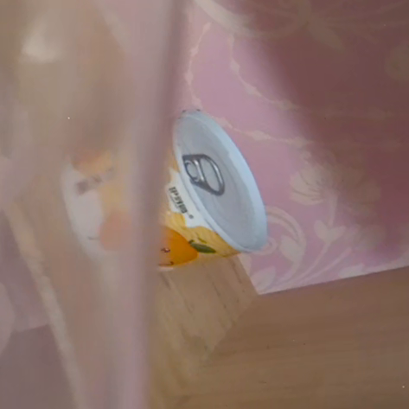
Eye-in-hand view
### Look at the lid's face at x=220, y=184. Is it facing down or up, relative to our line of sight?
up

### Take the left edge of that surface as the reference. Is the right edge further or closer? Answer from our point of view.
further

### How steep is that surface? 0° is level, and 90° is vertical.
3°

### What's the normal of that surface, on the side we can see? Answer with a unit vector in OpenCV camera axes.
[0.84, -0.33, -0.43]

